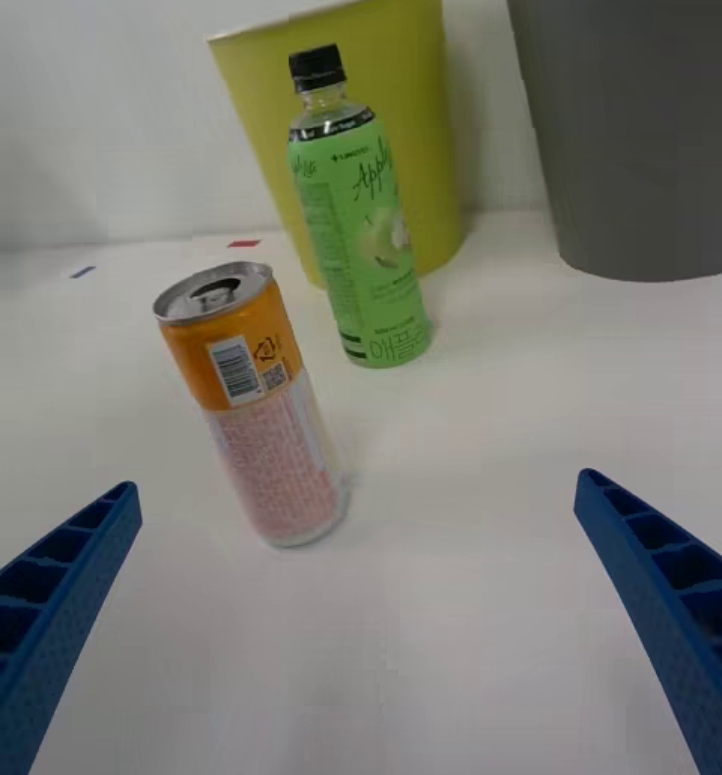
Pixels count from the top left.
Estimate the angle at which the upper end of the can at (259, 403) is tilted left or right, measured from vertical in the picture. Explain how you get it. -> Ends: upper (205, 270); lower (314, 539)
Result: left by 22 deg
